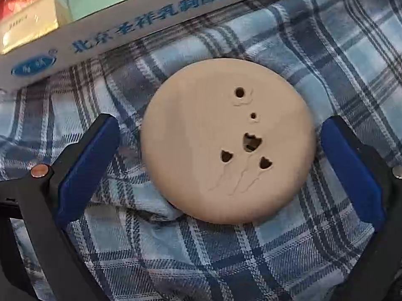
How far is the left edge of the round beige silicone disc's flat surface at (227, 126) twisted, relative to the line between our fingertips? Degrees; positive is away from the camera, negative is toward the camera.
-1

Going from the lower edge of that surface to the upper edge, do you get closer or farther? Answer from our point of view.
Farther

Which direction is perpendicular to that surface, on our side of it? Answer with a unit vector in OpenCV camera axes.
x=-0.03, y=-0.13, z=-0.99

